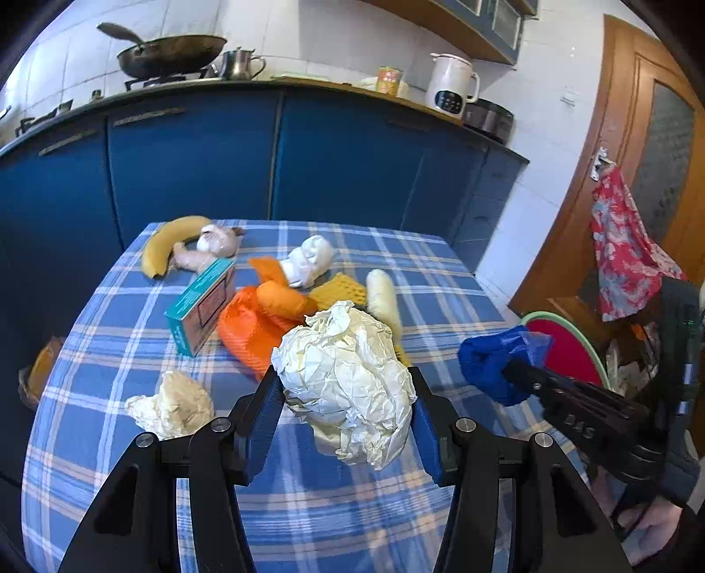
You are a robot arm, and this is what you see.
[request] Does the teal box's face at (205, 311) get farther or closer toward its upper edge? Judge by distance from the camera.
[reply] Closer.
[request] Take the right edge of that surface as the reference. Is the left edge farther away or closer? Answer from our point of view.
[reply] Closer.
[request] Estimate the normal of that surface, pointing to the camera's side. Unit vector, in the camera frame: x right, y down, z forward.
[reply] [0.96, 0.26, -0.04]
